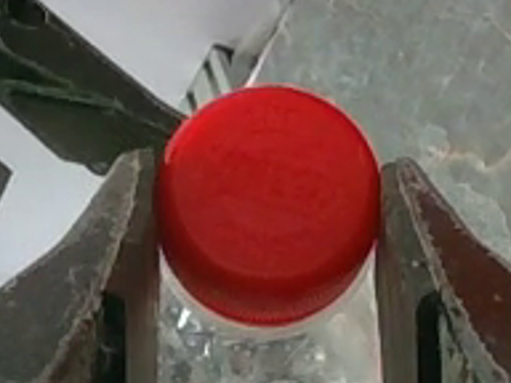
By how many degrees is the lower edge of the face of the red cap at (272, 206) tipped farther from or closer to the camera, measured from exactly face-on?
closer by 14°
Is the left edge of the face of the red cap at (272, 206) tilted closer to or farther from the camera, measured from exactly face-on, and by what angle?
0°
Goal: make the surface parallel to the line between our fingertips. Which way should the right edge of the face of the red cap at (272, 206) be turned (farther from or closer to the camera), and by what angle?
turn it closer to the camera by 1°
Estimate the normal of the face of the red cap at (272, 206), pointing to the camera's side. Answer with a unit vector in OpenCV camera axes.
x=-0.01, y=-0.25, z=-0.97
